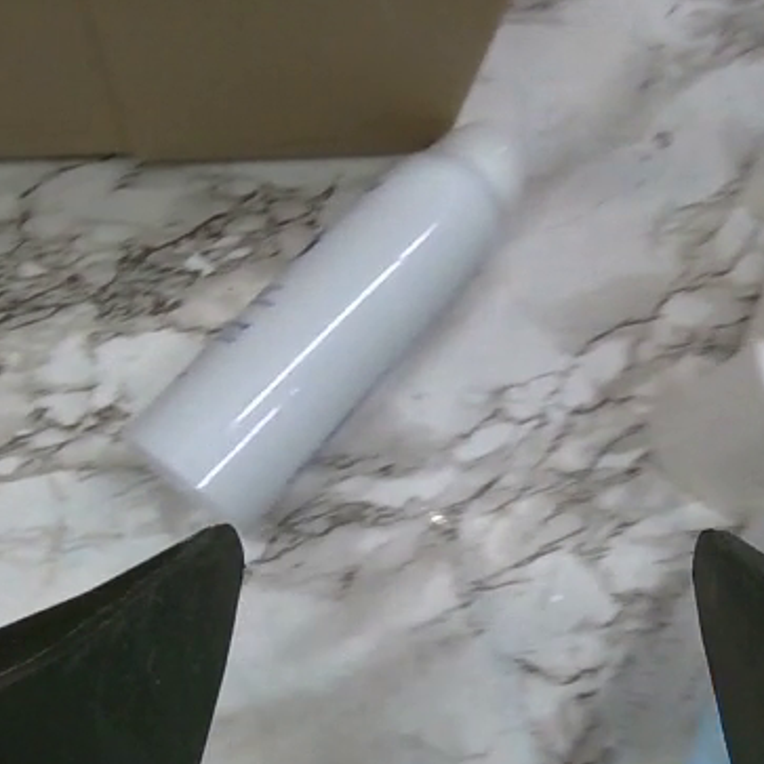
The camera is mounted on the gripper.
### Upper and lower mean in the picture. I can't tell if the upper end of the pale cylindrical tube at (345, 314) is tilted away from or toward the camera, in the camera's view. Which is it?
Away.

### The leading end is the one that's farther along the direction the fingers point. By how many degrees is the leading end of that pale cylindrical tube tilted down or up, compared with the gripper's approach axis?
14 degrees up.

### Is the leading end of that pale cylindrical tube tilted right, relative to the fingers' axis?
Yes.

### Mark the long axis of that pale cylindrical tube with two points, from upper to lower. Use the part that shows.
(509, 140) and (182, 491)

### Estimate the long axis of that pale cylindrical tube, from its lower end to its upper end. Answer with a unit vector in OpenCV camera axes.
(0.62, -0.71, 0.32)

